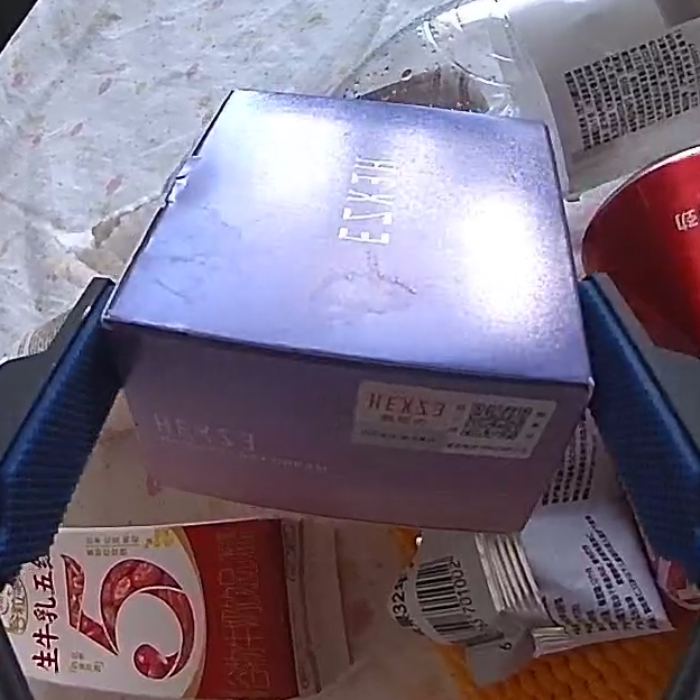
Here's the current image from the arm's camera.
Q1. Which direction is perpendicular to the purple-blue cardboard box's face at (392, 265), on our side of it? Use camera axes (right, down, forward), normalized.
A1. (0.03, -0.62, -0.79)

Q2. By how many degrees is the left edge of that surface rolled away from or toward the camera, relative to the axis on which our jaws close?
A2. 0 degrees

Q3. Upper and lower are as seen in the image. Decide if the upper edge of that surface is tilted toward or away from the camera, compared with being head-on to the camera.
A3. Away

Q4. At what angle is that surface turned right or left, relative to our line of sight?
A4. Right by 5 degrees

